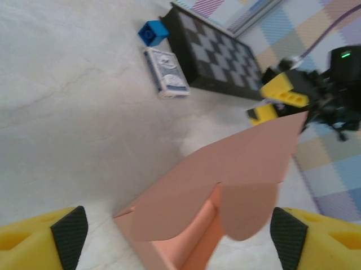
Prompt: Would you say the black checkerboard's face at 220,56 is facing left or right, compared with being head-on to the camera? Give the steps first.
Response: Normal (right, down, forward): [0.66, -0.39, -0.63]
Result: right

